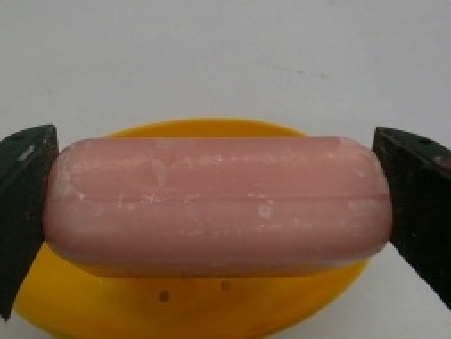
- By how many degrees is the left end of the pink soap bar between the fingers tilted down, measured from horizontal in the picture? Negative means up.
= 0
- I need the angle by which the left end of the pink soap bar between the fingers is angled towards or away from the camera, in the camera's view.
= 5° towards.
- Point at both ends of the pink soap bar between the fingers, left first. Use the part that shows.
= (44, 213) and (391, 213)
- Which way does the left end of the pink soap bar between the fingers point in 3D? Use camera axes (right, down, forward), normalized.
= (-0.99, 0.01, -0.11)
